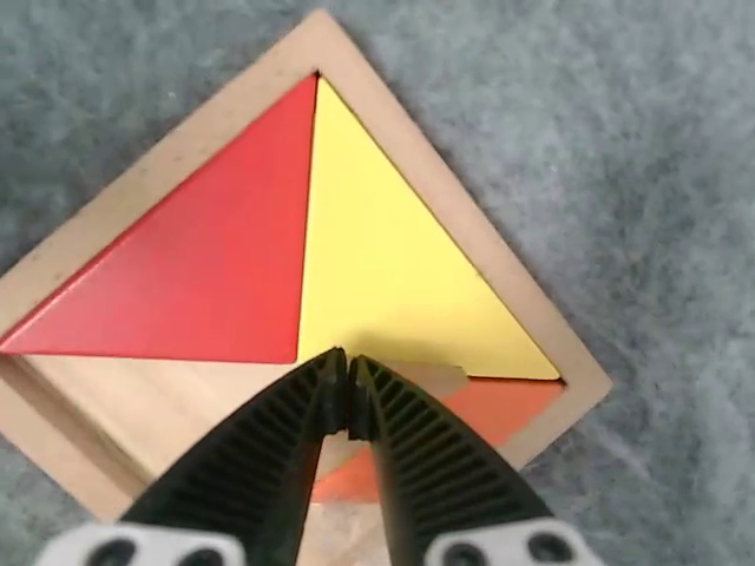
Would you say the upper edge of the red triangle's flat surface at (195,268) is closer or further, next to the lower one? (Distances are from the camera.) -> closer
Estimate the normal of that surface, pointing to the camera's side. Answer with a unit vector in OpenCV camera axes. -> x=0.10, y=0.16, z=-0.98
